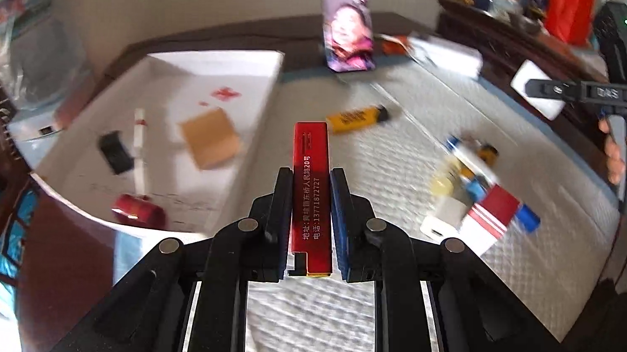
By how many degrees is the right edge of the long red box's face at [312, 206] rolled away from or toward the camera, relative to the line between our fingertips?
Toward by 1°
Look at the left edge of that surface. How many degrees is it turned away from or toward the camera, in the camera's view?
0°
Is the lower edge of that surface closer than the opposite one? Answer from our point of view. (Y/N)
Y
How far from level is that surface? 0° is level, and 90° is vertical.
12°
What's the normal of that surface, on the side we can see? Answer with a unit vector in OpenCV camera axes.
[0.00, -0.47, -0.88]
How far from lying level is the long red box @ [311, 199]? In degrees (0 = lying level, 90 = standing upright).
13°
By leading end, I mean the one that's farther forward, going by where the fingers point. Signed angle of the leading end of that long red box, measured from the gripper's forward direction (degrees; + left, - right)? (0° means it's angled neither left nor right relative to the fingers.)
1
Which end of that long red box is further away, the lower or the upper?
Upper
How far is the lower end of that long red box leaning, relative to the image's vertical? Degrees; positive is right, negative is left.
1
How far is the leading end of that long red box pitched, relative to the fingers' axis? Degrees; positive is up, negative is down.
34
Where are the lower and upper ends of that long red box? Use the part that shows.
[312, 277] and [309, 121]
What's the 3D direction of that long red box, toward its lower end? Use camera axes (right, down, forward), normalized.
[0.02, 0.89, -0.46]
